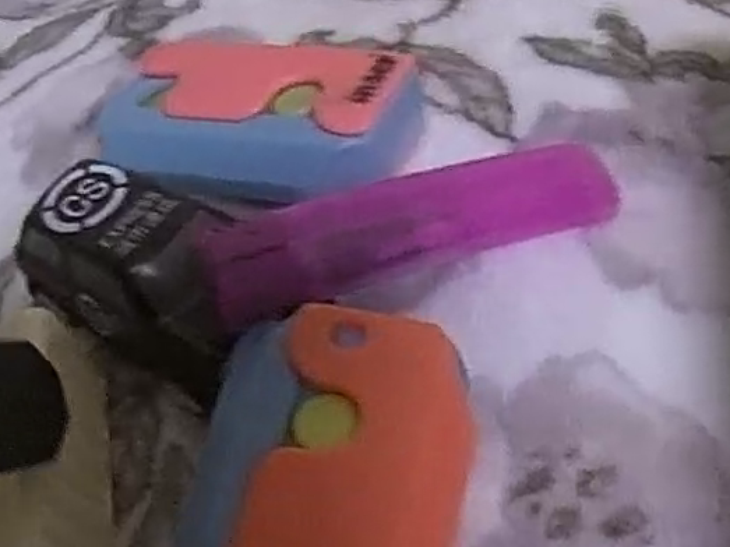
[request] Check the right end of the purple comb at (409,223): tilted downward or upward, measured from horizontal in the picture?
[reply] Up.
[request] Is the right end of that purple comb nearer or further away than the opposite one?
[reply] Further away.
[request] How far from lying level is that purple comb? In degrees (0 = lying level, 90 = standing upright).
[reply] 15 deg.
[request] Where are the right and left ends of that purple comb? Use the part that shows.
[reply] (612,172) and (209,289)
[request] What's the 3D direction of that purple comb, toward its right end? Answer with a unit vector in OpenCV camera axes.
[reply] [0.89, -0.30, 0.35]
